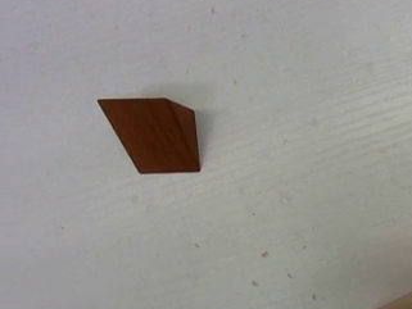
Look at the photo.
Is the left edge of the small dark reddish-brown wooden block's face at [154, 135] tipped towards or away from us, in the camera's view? away from us
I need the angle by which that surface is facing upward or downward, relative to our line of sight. 37 degrees downward
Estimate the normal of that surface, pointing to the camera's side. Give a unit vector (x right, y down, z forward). x=-0.18, y=0.60, z=-0.78
